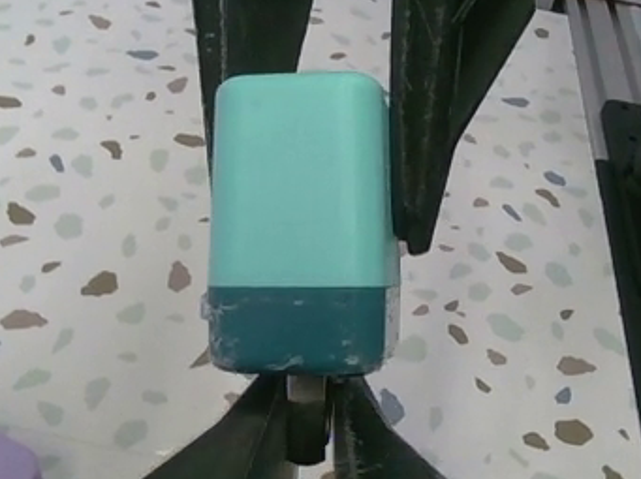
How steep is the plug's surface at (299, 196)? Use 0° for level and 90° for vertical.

39°

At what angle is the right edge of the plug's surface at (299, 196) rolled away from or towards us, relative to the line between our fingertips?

1° towards

